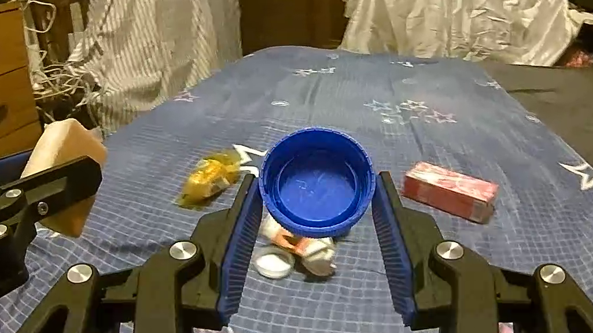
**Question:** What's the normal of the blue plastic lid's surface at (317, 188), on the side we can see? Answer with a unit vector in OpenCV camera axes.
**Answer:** (-0.07, -0.49, -0.87)

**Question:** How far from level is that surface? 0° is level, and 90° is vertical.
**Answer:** 31°

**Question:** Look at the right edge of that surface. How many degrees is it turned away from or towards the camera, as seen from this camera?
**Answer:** Towards the camera by 1°

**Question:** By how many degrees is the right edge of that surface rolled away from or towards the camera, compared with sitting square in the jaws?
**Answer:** Towards the camera by 1°

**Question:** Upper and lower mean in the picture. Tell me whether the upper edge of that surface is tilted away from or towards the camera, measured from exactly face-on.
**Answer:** Away from the camera

